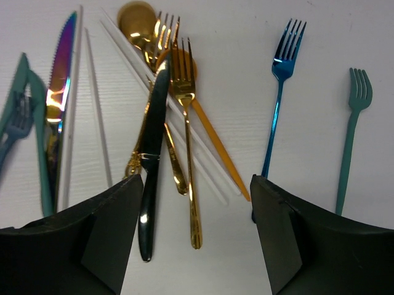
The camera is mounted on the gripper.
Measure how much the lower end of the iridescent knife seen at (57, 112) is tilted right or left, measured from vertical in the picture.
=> 5° left
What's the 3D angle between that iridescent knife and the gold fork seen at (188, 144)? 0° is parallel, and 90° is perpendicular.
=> 11°
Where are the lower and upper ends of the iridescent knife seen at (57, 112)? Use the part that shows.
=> (49, 211) and (67, 8)
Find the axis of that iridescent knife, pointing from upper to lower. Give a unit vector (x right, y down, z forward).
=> (-0.09, 1.00, 0.01)
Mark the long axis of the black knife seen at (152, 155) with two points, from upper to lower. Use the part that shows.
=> (161, 53) and (143, 261)
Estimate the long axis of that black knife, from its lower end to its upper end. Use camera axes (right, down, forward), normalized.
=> (0.10, -0.99, -0.07)
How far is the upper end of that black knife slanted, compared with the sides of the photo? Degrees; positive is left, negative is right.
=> -5
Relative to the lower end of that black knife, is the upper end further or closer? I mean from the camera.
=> Closer
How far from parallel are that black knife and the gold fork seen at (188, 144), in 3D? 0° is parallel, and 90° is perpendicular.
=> 11°
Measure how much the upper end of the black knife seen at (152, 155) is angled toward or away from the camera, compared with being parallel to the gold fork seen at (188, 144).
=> 0°
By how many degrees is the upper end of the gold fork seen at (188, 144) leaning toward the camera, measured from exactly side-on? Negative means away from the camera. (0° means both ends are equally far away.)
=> 6
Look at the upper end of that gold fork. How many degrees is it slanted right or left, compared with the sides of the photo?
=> 5° left
